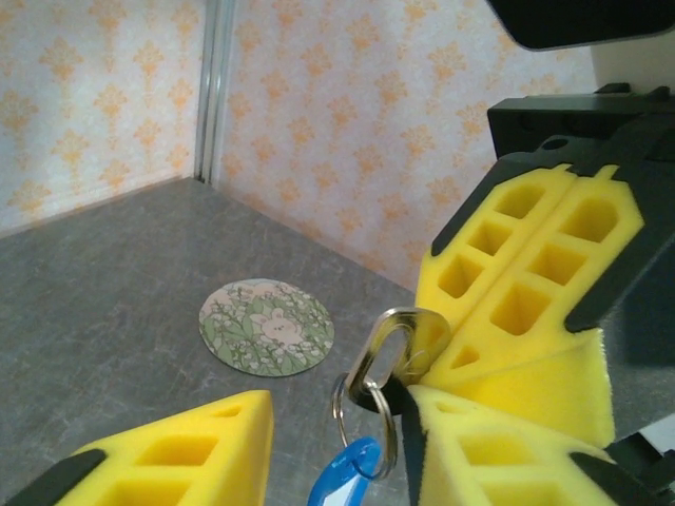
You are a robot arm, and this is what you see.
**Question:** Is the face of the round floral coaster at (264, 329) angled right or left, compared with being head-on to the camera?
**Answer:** Right

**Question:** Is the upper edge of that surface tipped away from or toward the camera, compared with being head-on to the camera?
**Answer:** Away from the camera

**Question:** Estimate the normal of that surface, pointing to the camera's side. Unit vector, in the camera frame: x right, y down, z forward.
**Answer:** [0.25, -0.81, -0.53]

